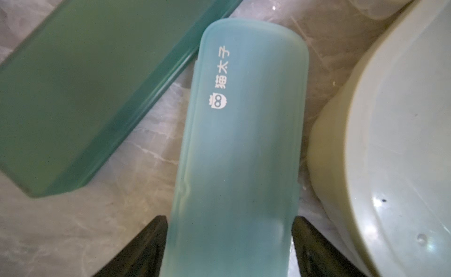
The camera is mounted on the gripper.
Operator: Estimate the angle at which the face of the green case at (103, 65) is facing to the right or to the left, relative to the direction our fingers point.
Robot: 4° to the right
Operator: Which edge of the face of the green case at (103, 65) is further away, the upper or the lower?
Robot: the upper edge
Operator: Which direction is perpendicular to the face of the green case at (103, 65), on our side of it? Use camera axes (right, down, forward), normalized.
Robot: [0.06, -0.11, -0.99]
